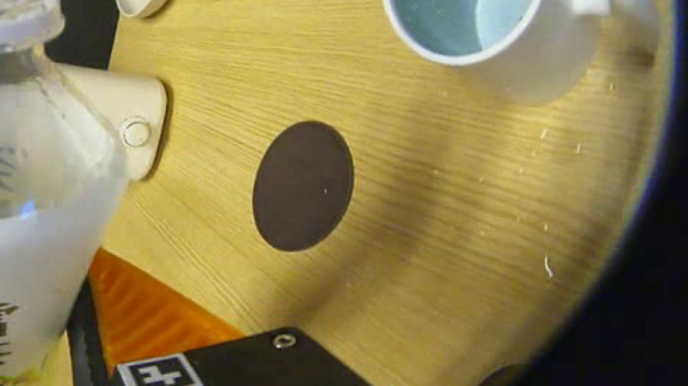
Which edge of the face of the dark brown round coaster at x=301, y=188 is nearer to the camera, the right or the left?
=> the right edge
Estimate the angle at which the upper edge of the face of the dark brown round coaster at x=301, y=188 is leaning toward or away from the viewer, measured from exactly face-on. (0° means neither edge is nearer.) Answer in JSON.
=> {"direction": "away", "degrees": 4}
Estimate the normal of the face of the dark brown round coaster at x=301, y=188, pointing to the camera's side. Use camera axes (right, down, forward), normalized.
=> x=-0.59, y=-0.03, z=-0.81
